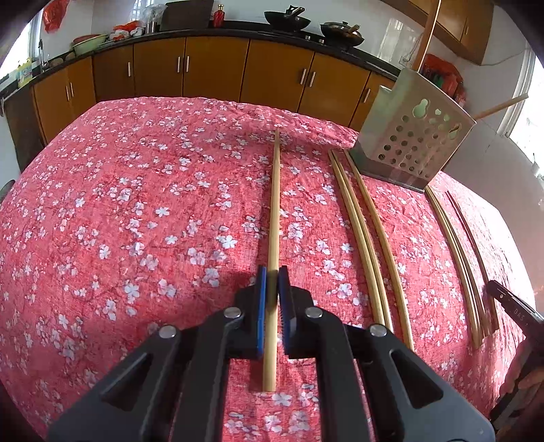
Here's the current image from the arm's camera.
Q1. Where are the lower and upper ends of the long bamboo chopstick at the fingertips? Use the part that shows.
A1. (269,391) and (276,129)

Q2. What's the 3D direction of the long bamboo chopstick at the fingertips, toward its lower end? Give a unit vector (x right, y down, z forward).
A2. (-0.03, 0.76, -0.64)

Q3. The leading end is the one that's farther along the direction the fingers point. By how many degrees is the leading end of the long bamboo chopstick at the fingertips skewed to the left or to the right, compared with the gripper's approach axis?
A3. Right by 2 degrees.

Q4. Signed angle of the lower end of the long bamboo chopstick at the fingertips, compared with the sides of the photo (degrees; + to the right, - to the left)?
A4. -2

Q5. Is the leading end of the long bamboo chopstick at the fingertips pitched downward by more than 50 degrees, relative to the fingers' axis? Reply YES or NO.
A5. NO

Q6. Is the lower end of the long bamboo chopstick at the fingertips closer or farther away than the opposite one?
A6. Closer.

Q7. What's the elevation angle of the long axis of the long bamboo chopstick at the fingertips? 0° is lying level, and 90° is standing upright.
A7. 1 degree.

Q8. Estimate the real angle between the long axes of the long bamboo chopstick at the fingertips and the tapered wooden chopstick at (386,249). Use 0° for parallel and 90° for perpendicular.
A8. 3 degrees.

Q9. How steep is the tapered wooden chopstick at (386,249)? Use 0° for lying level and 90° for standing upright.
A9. 0 degrees.

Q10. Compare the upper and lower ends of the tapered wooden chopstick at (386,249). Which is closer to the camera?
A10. Lower.

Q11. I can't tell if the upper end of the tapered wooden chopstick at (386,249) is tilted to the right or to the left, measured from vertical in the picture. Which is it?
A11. Left.

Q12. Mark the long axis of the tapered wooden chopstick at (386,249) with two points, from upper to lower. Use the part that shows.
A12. (345,150) and (409,351)

